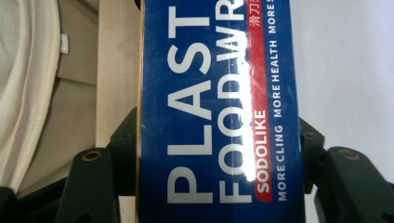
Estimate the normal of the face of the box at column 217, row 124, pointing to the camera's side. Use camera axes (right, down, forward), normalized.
(-0.02, -0.14, -0.99)
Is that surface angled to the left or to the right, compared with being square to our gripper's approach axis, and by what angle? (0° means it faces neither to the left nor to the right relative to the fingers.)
2° left
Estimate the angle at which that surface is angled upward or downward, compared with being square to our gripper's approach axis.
26° up
